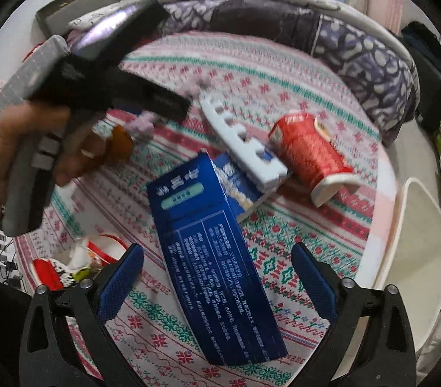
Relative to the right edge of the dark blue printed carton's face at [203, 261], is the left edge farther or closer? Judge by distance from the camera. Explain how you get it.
Normal (right, down, forward): (-0.23, -0.19, -0.95)
Result: farther
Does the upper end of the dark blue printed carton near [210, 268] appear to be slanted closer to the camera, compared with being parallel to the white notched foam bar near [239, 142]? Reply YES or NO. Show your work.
Ends: upper [175, 160]; lower [253, 370]
Axis, lower to upper (right, down, forward): (-0.34, -0.90, 0.27)
Other ends: upper [201, 99]; lower [275, 188]
Other axis, lower to upper: (-0.40, -0.74, 0.53)
Result: YES
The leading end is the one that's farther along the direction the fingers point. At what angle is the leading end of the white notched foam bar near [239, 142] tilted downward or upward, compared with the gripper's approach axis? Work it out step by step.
Ends: upper [201, 99]; lower [275, 188]
Axis, lower to upper (right, down, forward): (-0.40, -0.74, 0.53)
Fingers: (-0.01, -0.25, 0.97)
Result: 40 degrees up
